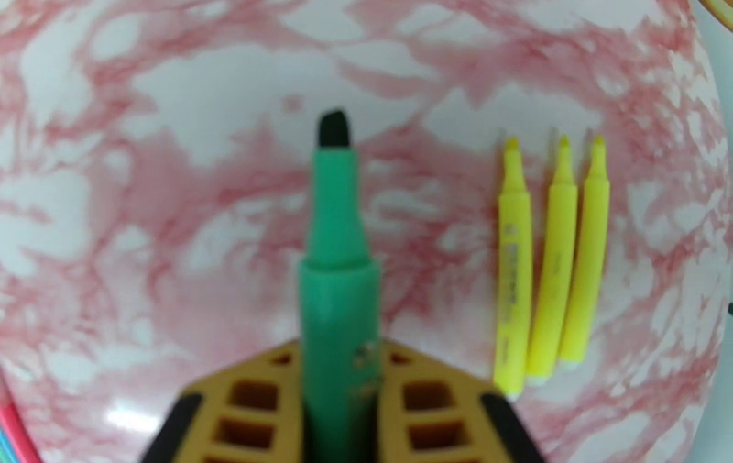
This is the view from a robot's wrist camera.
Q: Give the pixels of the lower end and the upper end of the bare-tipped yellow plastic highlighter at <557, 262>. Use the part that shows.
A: <535, 383> and <563, 137>
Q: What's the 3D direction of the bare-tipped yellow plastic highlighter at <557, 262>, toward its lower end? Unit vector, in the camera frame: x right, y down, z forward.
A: (-0.14, 0.99, -0.05)
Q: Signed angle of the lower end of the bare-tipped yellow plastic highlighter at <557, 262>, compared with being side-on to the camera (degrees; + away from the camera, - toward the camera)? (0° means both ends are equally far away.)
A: -1
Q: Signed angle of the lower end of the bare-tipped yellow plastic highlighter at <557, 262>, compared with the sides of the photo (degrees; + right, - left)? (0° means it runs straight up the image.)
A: -7
